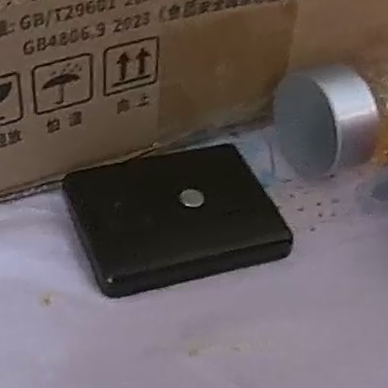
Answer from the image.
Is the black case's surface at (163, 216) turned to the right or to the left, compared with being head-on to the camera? right
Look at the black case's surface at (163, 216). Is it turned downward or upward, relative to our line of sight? up
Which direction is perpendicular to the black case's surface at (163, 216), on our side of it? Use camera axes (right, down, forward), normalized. [0.14, -0.71, -0.69]
